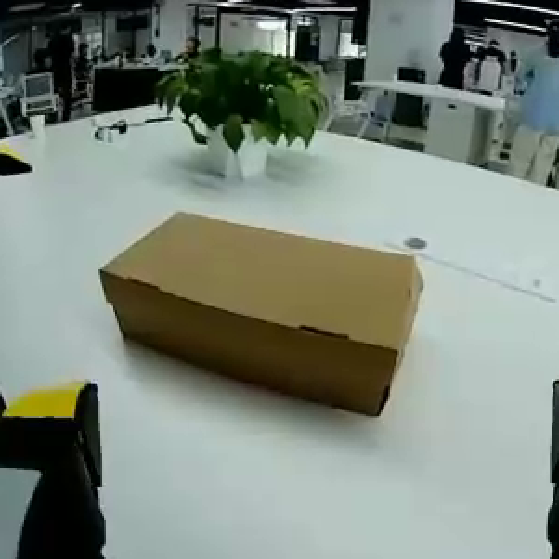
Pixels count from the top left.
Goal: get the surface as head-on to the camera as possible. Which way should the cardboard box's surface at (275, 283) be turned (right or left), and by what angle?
Turn it 1° right
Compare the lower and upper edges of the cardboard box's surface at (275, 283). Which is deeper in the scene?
Upper
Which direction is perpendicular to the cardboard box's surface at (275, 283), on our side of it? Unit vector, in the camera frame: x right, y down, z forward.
[0.00, -0.83, -0.56]
